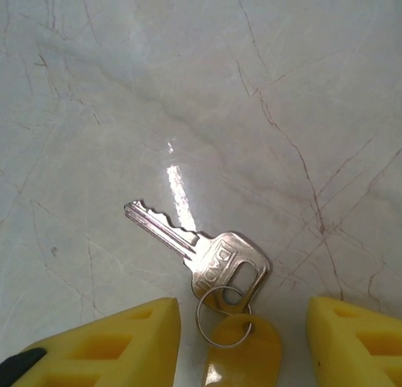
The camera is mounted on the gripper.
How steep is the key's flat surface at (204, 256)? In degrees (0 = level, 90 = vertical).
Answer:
1 degree.
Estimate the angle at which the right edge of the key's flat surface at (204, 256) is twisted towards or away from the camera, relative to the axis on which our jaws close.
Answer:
Towards the camera by 15 degrees.
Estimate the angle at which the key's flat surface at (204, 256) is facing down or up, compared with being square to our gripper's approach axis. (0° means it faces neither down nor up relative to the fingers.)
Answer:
Up by 27 degrees.
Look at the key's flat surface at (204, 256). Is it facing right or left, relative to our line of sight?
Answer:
Left.
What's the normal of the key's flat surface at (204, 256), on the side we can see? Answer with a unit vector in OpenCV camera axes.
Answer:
(-0.37, -0.01, -0.93)
